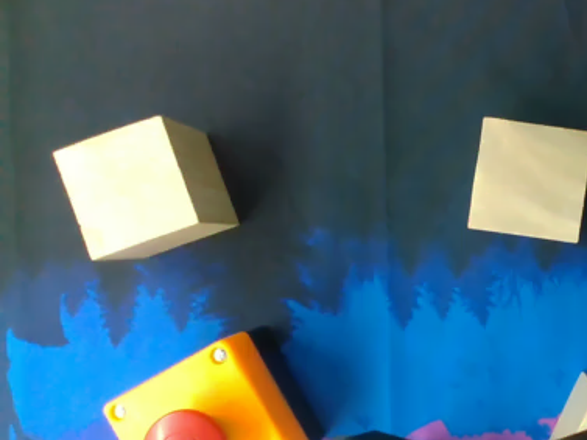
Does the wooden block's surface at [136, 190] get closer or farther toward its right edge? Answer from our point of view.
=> Closer
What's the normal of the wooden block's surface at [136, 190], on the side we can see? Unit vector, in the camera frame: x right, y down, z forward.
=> x=-0.26, y=-0.02, z=-0.96
